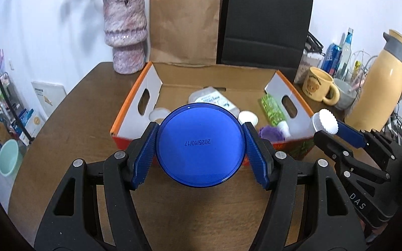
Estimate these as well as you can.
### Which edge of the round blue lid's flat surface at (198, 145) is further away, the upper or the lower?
Upper.

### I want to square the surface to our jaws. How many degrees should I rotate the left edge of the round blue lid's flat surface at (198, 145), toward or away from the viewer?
Turn it toward the viewer by 2 degrees.

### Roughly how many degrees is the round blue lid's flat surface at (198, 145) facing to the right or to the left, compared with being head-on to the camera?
Left by 1 degree.

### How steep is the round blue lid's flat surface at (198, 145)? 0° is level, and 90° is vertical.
24 degrees.

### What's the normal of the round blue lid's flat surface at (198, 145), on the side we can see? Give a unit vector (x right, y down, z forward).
x=-0.01, y=-0.32, z=-0.95

